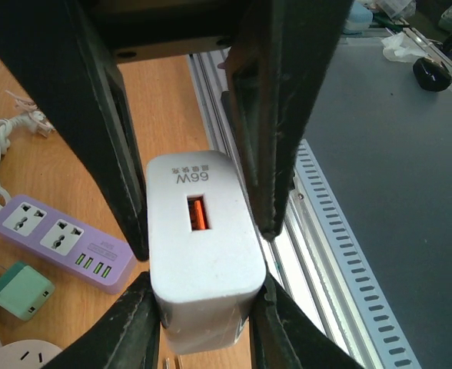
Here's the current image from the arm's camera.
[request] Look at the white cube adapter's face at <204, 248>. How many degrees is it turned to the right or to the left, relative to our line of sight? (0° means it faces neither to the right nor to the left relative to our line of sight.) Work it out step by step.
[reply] Normal (right, down, forward): x=0.07, y=-0.63, z=-0.77
Result: 1° right.
